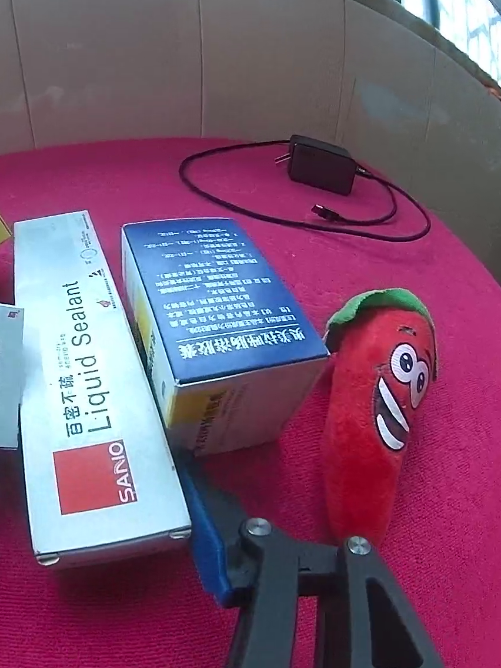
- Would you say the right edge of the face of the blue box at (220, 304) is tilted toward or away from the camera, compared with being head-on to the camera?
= Away.
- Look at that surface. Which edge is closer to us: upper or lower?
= Lower.
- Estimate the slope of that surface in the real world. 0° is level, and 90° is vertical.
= 1°.
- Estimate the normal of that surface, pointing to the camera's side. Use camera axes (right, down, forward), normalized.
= x=0.22, y=-0.68, z=-0.70
